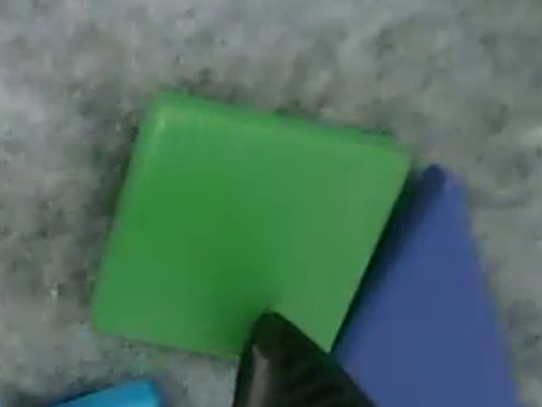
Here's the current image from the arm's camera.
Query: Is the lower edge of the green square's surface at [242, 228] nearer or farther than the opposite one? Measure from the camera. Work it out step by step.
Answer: Normal (right, down, forward): [0.23, 0.44, -0.87]
Result: Farther
